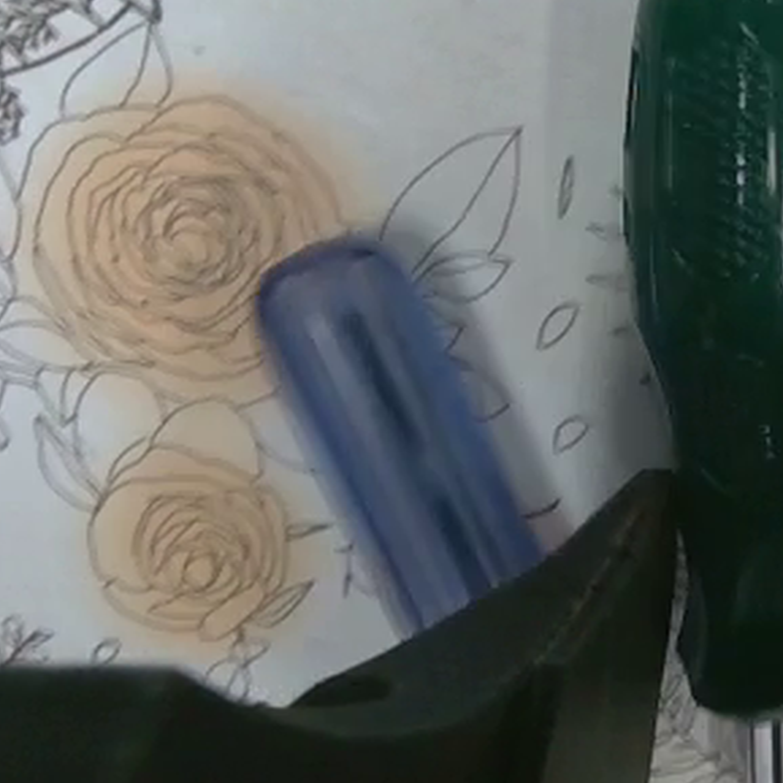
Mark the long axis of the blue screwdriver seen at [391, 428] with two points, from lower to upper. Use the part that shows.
[469, 607] and [313, 245]
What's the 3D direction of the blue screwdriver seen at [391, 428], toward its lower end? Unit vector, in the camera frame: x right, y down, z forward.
(0.37, 0.92, 0.14)
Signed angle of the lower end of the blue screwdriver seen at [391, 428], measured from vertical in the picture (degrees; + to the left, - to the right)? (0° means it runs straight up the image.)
-23
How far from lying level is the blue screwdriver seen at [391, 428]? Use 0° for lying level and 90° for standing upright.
1°.
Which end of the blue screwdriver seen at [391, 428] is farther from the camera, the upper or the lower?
The lower end.
